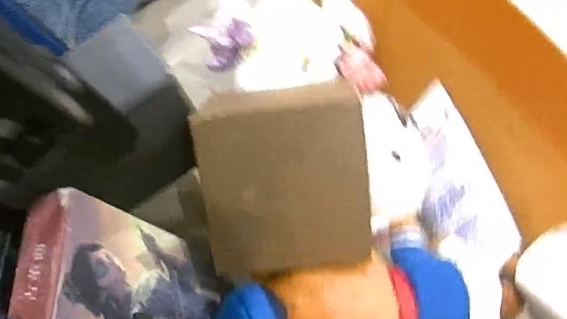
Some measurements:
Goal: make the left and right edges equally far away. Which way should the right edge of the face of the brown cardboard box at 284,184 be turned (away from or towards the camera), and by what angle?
turn it 2° towards the camera
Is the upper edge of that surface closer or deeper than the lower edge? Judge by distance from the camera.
closer
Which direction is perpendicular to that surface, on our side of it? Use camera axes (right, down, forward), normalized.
(0.04, 0.27, -0.96)
